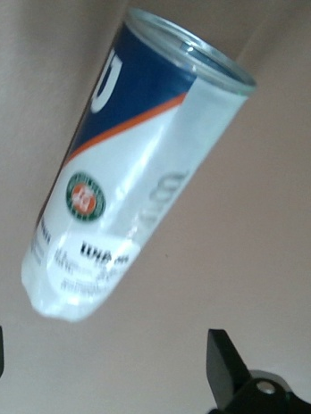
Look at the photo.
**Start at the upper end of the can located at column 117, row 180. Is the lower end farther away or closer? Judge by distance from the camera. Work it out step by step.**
Ends: lower column 47, row 317; upper column 192, row 34
Axis, upper to lower (right, down, forward): [-0.46, 0.74, 0.50]
Result: Farther away.

